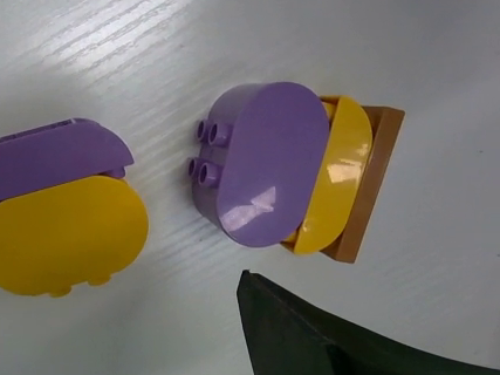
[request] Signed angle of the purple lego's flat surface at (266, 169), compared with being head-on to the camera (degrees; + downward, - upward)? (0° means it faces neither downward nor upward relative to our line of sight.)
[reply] 9
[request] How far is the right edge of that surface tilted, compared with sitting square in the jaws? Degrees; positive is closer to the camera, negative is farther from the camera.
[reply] -7
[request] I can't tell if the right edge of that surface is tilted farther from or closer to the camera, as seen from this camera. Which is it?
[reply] Farther.
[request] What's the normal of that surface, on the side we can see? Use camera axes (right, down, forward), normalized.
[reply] [0.36, 0.19, -0.91]
